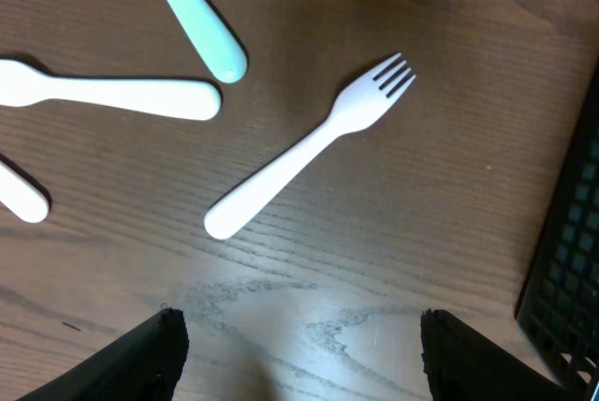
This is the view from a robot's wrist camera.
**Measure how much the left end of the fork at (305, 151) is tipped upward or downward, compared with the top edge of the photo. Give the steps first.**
Ends: left (207, 232); right (409, 65)
Result: Down by 40°.

